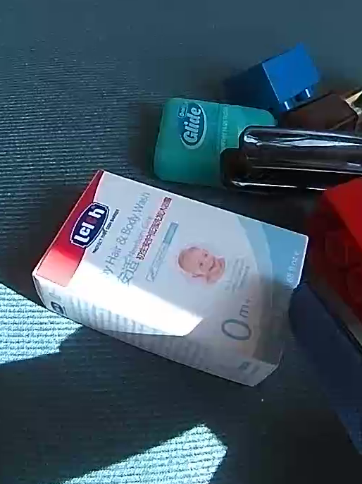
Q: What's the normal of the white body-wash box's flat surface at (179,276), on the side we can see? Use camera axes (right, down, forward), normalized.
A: (0.10, -0.50, -0.86)
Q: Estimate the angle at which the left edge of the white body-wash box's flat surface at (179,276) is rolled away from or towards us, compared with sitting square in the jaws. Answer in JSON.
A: {"direction": "away", "degrees": 3}
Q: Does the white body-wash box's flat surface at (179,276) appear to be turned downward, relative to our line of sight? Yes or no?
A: No.
